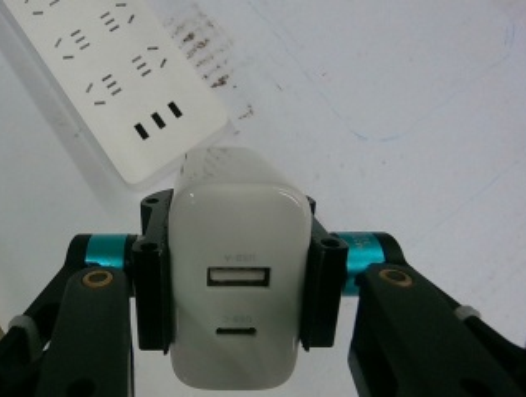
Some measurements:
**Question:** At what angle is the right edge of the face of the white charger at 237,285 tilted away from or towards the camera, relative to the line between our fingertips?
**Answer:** towards by 1°

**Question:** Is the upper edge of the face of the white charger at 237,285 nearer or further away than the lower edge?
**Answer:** nearer

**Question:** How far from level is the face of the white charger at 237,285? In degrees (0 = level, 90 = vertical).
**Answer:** 25°

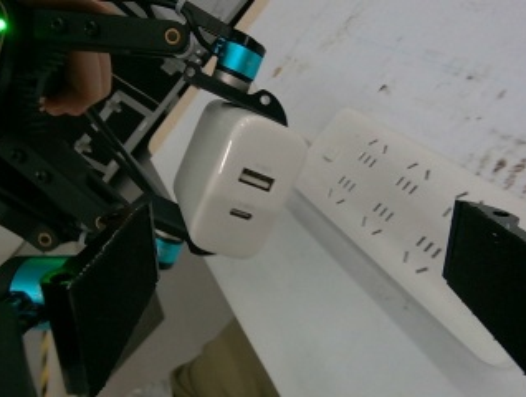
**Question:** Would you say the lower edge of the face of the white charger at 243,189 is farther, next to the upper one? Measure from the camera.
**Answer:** yes

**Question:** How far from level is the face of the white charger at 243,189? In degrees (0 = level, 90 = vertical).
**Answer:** 72°

